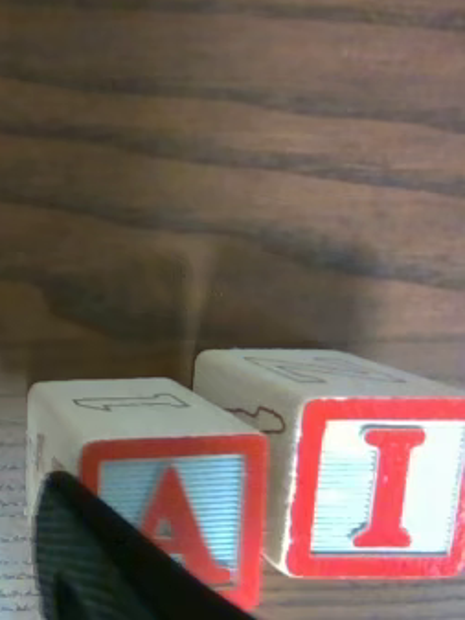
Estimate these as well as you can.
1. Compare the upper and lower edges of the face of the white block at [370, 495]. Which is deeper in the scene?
lower
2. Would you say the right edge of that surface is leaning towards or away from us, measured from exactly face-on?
away
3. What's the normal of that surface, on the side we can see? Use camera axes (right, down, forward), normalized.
[0.52, 0.16, -0.84]
